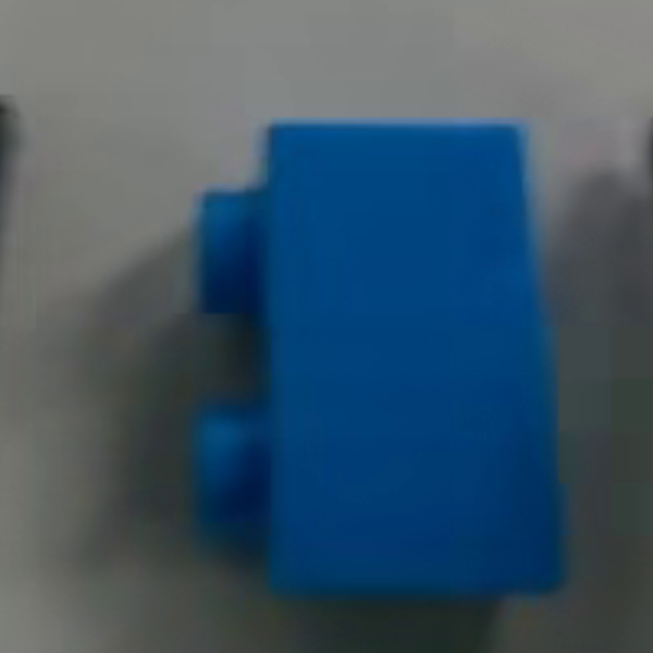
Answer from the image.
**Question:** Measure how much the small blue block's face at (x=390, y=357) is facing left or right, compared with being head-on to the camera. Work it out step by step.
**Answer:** Normal (right, down, forward): (0.03, -0.25, -0.97)
Result: right by 5°

